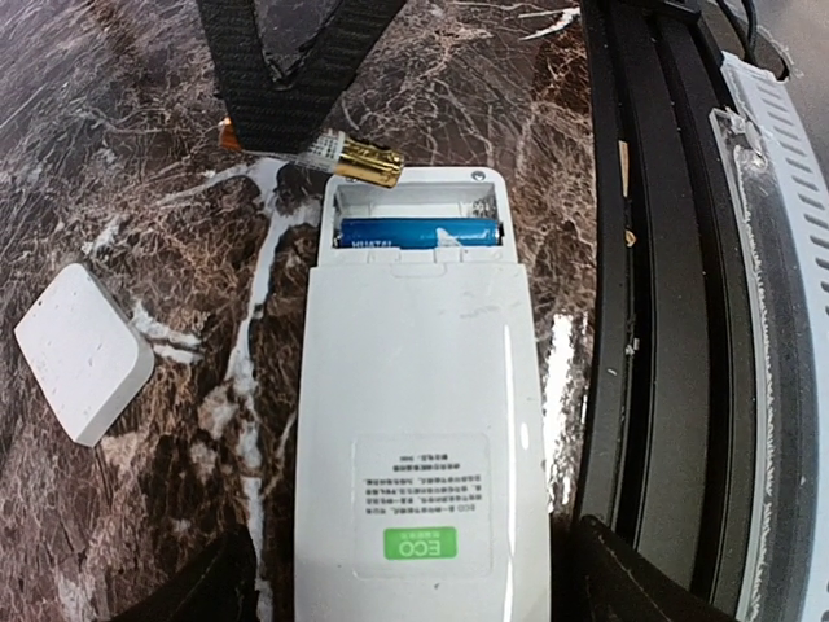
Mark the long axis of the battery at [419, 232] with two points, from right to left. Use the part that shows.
[499, 232] and [339, 234]
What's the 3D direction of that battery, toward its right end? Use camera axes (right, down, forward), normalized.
(1.00, -0.01, 0.00)
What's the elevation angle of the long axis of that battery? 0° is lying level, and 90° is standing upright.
0 degrees.
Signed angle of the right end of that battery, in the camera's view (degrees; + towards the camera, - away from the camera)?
-1
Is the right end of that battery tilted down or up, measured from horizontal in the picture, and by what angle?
Up by 1 degree.
